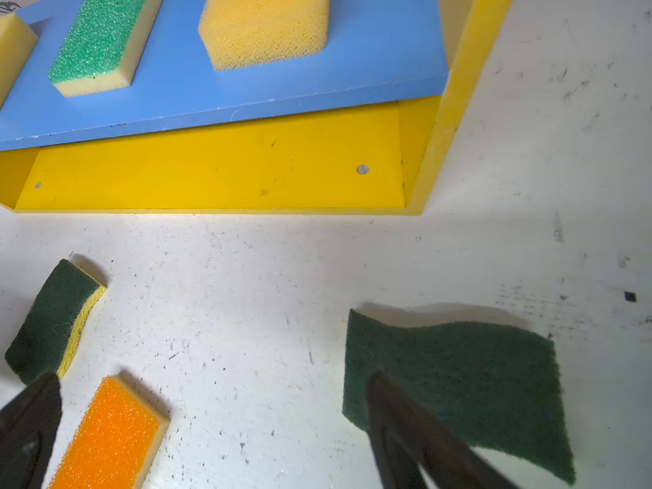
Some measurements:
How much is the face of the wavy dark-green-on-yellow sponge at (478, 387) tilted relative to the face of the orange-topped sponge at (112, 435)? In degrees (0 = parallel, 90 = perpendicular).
1°
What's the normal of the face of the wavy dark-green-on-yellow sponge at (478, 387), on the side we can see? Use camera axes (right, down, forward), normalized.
x=-0.06, y=-0.33, z=-0.94
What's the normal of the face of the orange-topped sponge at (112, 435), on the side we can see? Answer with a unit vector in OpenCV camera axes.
x=-0.06, y=-0.34, z=-0.94
